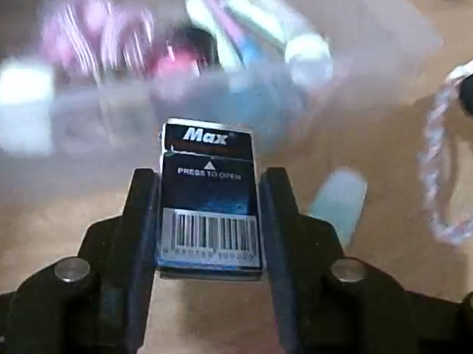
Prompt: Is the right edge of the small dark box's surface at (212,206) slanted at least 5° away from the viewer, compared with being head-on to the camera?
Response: Yes

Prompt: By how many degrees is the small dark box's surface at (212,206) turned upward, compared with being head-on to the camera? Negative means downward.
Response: 35

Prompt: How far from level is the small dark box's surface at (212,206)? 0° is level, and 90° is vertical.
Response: 5°

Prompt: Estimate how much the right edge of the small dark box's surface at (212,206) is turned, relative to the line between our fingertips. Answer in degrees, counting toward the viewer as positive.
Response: -11

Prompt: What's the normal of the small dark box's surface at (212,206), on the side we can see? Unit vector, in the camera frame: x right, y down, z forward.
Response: x=0.24, y=-0.61, z=-0.75

